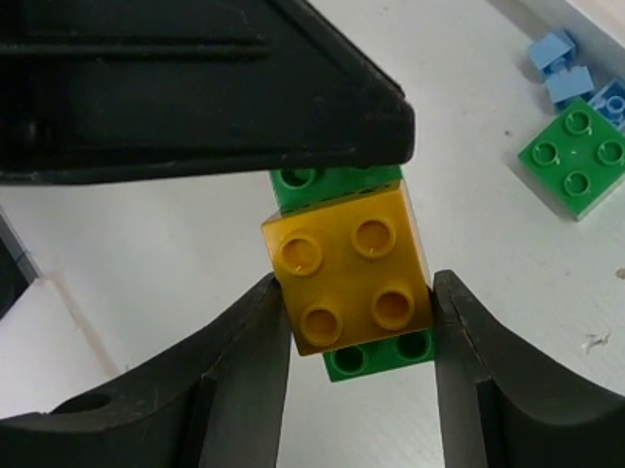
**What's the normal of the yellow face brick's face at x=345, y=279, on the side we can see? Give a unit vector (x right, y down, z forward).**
(-0.14, 0.22, -0.96)

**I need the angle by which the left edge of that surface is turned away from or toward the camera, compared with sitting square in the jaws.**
1° away

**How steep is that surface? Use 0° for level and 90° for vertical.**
25°

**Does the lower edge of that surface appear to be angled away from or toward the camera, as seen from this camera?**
away

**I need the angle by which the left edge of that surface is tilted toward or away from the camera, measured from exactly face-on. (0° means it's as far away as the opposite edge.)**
6° away

